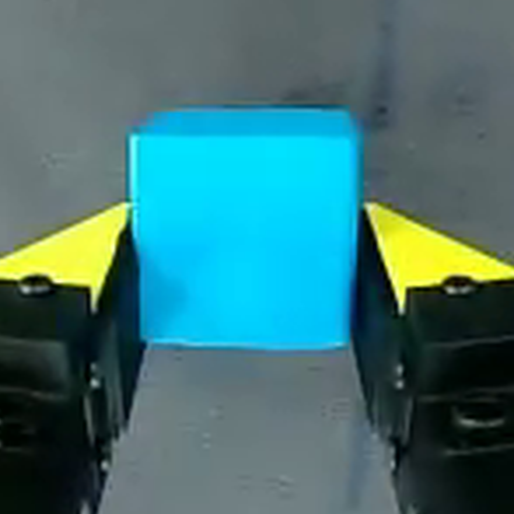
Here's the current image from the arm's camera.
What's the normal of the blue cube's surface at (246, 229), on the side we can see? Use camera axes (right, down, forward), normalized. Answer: [-0.04, 0.37, -0.93]
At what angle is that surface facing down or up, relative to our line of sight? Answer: down by 20°
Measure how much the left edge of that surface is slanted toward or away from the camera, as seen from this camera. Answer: away by 4°
